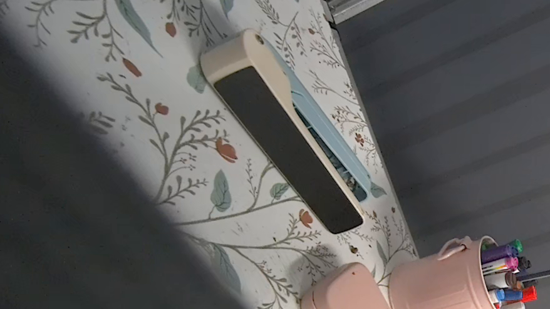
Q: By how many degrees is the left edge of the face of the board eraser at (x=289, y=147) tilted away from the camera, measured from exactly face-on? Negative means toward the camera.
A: 21
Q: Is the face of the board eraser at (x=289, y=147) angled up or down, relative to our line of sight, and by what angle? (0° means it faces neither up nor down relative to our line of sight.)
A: 26 deg down
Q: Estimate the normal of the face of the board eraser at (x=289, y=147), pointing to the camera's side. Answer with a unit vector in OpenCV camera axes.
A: [-0.34, 0.44, -0.83]
